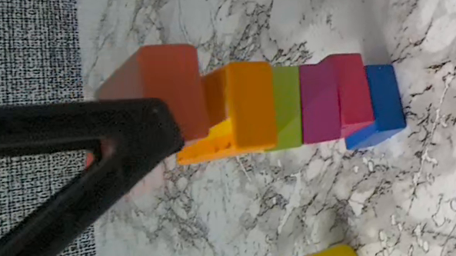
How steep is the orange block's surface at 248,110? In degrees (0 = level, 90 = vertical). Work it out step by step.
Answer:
Normal (right, down, forward): (0.38, -0.08, -0.92)
Up: (-0.94, 0.09, -0.32)
Result: 86°
